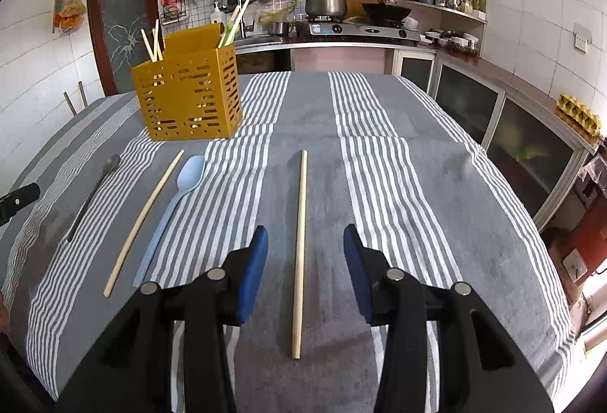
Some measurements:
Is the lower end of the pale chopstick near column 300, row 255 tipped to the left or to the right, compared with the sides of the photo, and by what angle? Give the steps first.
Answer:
Ends: lower column 295, row 358; upper column 304, row 150
Result: To the left by 2°.
